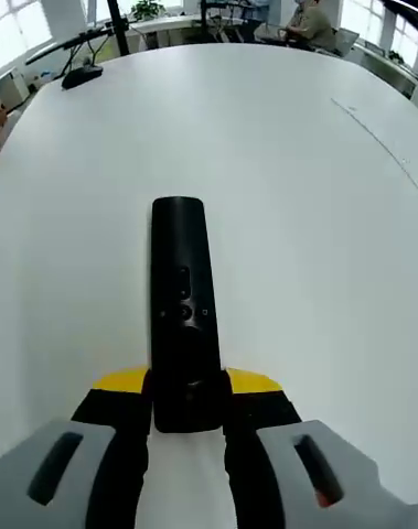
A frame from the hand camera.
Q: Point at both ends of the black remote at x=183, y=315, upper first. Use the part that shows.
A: x=177, y=198 and x=190, y=432
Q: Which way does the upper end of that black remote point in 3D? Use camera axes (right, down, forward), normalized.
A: (-0.10, -0.92, 0.38)
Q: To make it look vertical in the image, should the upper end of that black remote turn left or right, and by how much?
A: turn it 3° right
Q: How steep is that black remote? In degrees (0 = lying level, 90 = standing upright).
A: 2°
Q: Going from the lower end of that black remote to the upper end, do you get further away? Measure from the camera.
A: yes
